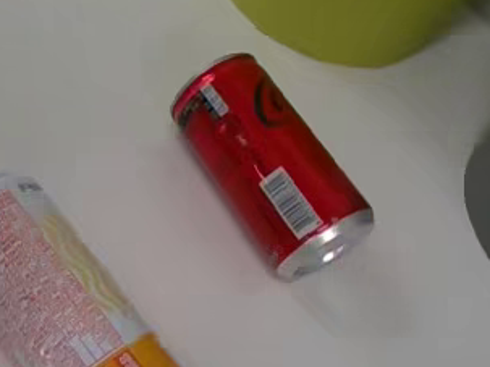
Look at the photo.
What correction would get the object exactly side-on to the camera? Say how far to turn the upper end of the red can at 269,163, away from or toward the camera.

Turn it toward the camera by 19 degrees.

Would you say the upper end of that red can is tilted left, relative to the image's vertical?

Yes.

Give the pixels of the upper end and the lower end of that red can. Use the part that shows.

204,70 and 335,259

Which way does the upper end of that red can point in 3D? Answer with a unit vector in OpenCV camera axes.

(-0.52, -0.80, 0.31)

